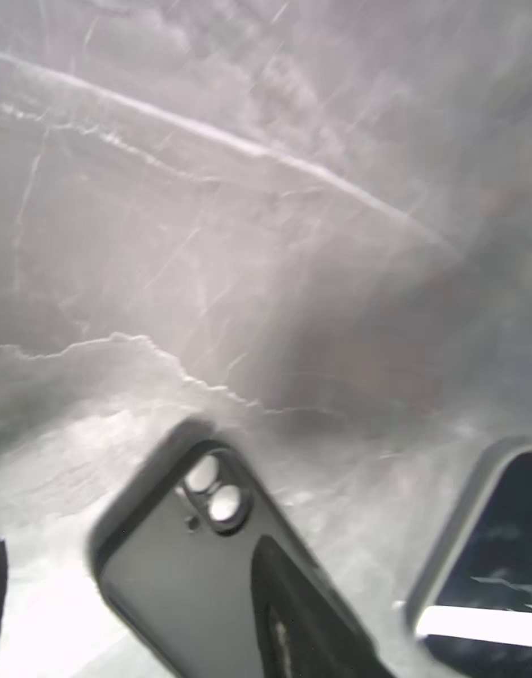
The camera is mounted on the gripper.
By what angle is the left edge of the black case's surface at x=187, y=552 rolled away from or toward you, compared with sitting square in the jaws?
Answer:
toward by 20 degrees
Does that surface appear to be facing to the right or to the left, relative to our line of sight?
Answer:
right
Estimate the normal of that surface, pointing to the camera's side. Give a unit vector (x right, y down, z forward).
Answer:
[0.64, -0.02, -0.76]
